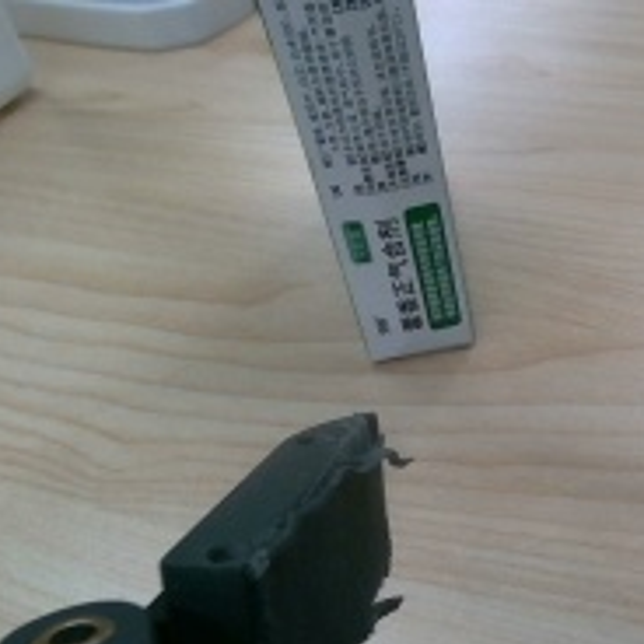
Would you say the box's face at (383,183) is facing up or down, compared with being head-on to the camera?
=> down
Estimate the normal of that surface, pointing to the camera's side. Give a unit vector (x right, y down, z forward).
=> x=0.00, y=0.61, z=-0.79
